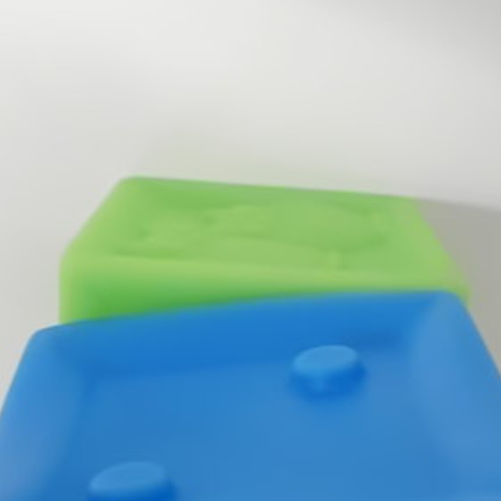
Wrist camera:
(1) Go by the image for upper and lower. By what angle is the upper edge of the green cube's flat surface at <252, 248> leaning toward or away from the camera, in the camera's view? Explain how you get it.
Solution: Normal (right, down, forward): (0.07, -0.95, -0.30)
Result: 73° away
